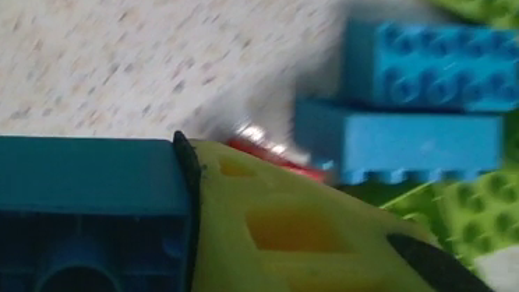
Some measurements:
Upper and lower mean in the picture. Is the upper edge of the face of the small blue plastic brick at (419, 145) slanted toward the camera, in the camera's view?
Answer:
Yes.
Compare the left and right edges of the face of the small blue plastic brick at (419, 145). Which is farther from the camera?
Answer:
The right edge.
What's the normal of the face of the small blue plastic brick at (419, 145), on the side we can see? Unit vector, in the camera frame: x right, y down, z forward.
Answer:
(0.50, 0.23, -0.84)
